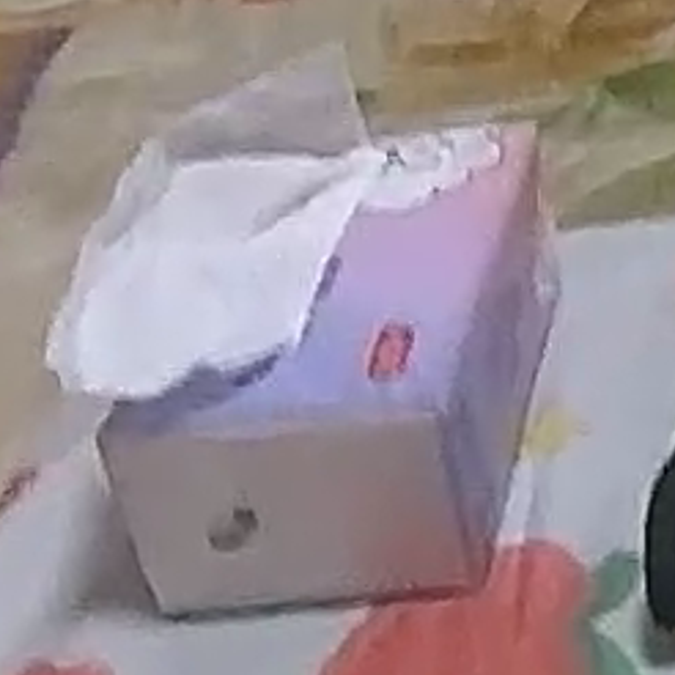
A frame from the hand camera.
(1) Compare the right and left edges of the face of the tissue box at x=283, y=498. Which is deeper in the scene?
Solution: the left edge
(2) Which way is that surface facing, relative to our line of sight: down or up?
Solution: down
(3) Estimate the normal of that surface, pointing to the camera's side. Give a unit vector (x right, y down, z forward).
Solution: x=-0.23, y=0.48, z=-0.85
